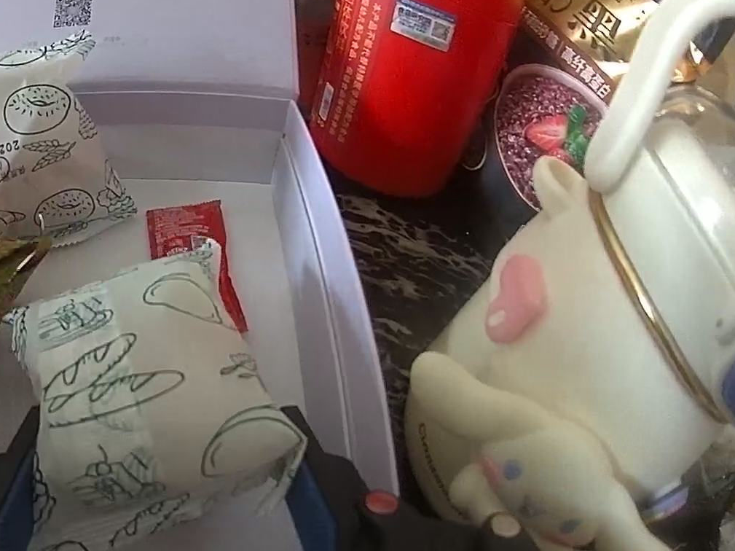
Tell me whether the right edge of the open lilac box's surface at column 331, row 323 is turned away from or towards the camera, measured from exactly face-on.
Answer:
towards the camera
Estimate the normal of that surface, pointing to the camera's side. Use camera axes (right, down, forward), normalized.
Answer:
[-0.88, -0.08, -0.48]
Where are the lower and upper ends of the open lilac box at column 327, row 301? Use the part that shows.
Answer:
column 355, row 499 and column 277, row 107
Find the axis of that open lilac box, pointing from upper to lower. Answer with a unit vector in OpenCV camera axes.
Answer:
[0.23, 0.80, -0.55]
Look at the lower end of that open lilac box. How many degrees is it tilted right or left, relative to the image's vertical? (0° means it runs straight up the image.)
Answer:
11° right
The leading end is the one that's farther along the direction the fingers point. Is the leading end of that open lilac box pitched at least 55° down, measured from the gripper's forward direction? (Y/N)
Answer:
N
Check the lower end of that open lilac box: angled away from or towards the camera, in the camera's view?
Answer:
towards the camera
